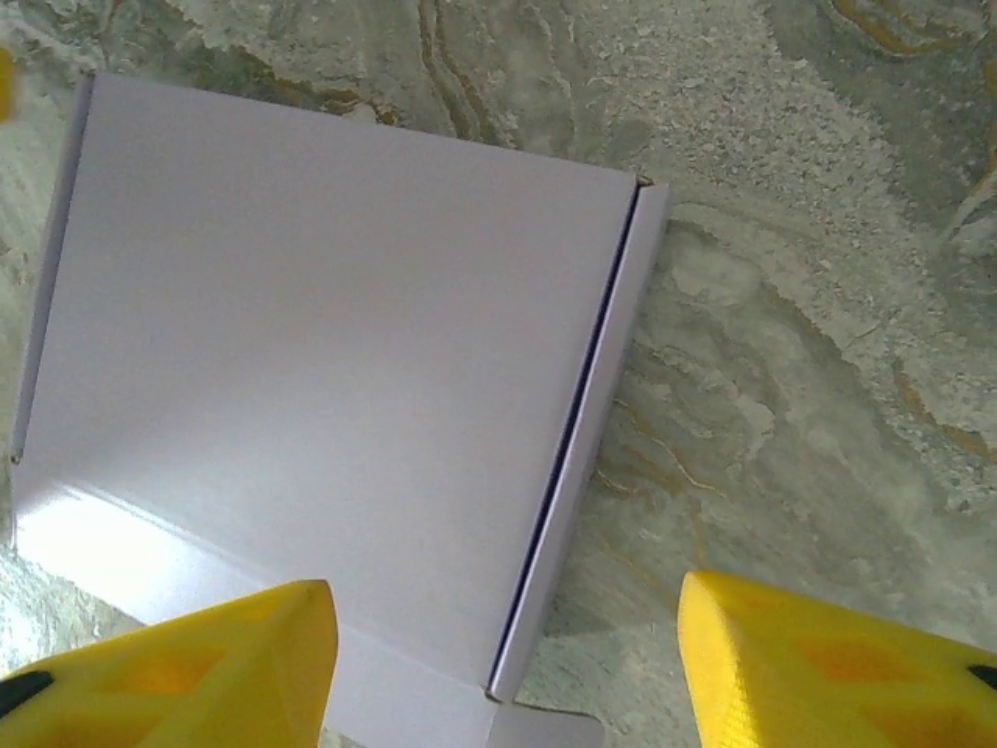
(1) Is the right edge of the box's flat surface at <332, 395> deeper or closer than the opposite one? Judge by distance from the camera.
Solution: Closer.
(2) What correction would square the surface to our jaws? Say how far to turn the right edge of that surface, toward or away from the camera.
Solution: Turn it 18° away from the camera.
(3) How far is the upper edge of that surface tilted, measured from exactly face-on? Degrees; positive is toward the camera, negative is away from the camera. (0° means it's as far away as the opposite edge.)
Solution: 3
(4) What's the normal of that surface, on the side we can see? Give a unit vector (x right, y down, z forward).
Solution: x=-0.32, y=0.01, z=-0.95
